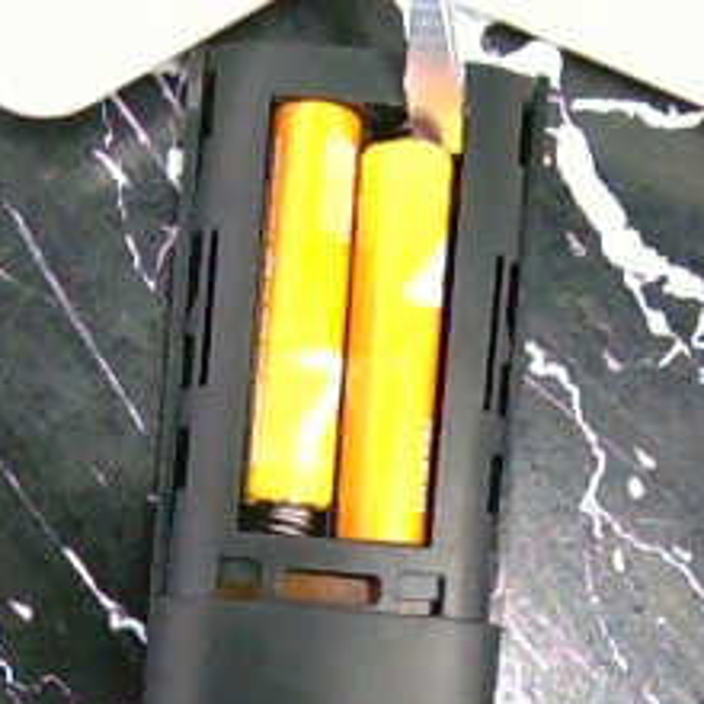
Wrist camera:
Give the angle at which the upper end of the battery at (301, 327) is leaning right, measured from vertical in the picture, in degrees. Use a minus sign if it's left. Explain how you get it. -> Ends: upper (318, 100); lower (286, 532)
Result: 4
